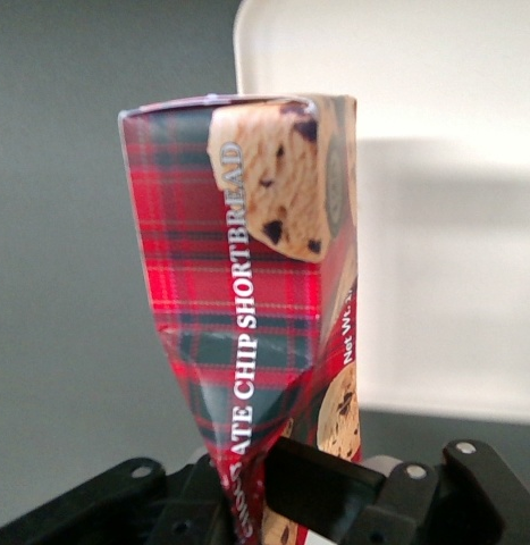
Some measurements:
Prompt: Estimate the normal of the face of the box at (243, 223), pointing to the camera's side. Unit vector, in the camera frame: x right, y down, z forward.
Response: [-0.30, 0.34, -0.89]

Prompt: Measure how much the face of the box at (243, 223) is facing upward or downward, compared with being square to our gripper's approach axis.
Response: 11 degrees down

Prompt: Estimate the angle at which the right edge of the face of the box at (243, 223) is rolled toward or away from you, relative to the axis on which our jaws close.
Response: 14 degrees toward

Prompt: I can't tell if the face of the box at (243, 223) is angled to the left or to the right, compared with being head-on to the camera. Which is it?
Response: left

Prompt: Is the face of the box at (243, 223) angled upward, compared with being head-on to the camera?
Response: no

